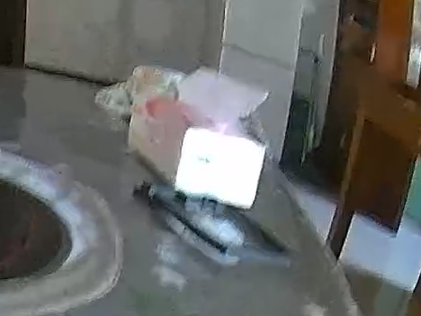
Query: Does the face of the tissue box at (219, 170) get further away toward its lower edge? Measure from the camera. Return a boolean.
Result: True
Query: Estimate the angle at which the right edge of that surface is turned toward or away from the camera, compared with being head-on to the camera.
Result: Away by 28°.
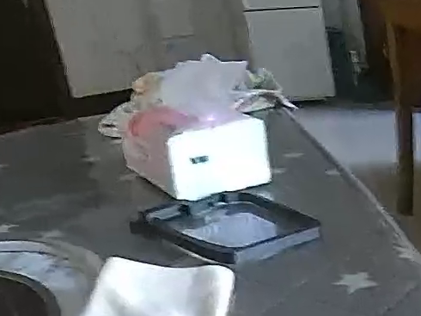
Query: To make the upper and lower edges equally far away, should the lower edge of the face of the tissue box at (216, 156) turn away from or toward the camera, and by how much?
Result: Turn it toward the camera by 3°.
